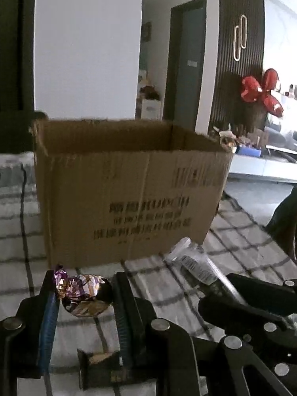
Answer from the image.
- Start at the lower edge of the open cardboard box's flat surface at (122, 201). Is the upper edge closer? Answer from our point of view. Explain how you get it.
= Normal (right, down, forward): (0.43, 0.52, -0.74)
Result: yes
